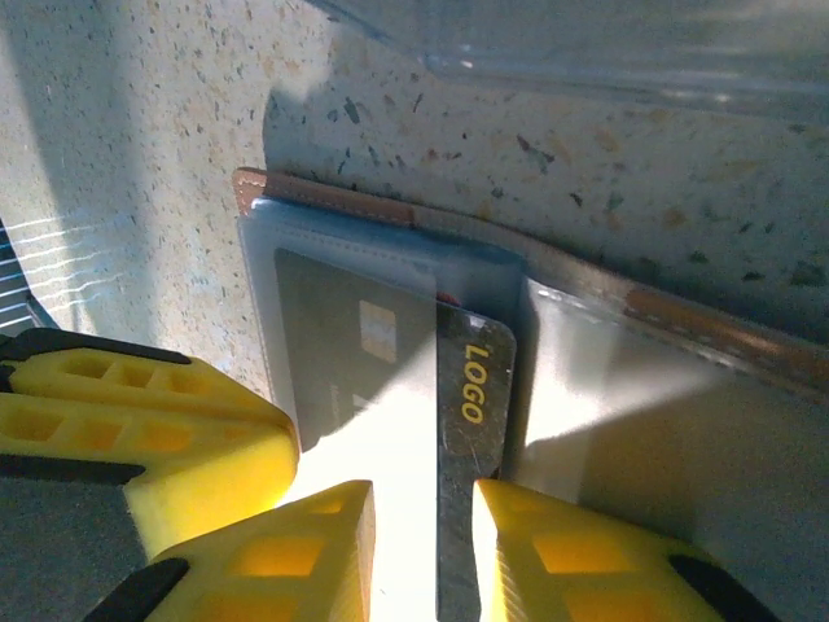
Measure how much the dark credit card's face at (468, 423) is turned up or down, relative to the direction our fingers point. Down by 2 degrees
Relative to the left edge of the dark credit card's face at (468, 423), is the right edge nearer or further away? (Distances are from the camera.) Nearer
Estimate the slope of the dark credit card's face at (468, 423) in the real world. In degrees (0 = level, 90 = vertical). 8 degrees
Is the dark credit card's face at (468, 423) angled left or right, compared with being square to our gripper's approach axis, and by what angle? Left by 35 degrees
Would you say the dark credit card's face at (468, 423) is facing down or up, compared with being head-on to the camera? Down
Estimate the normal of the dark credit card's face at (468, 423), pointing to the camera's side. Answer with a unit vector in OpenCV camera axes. x=-0.57, y=0.39, z=-0.72
